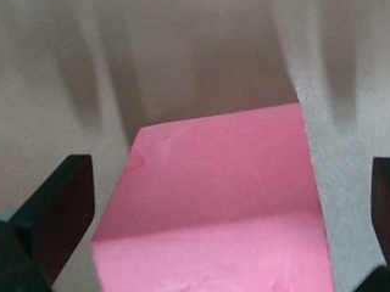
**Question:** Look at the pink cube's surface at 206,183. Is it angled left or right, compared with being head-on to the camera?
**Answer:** Left

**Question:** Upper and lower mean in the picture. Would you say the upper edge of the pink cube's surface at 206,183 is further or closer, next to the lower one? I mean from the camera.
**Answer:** Further

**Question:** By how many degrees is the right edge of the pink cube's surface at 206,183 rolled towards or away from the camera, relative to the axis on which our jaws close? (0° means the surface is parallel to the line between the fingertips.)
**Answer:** 5 degrees towards

